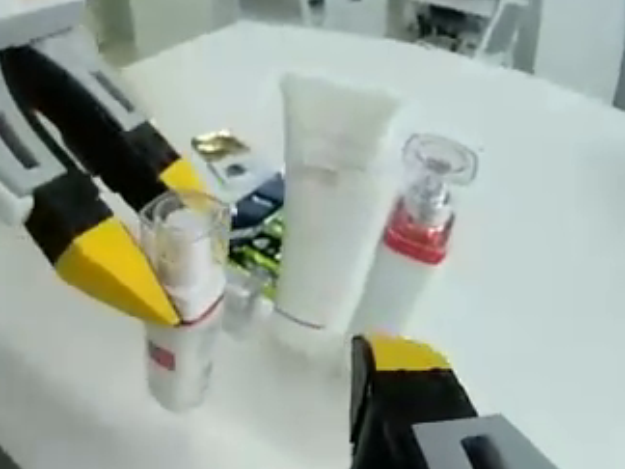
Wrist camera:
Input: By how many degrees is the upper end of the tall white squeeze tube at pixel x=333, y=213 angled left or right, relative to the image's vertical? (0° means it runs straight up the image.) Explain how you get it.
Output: Ends: upper x=341, y=76; lower x=308, y=348
Result: 7° right
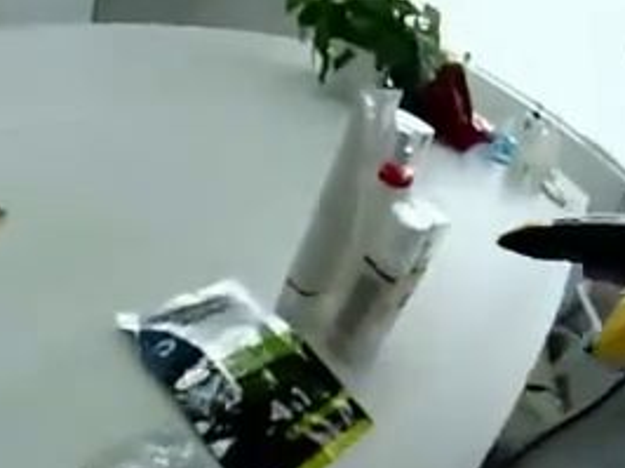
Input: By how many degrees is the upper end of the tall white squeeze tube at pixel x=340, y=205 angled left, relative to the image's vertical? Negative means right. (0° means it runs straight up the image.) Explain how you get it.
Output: Ends: upper x=381, y=84; lower x=290, y=325
Result: -21
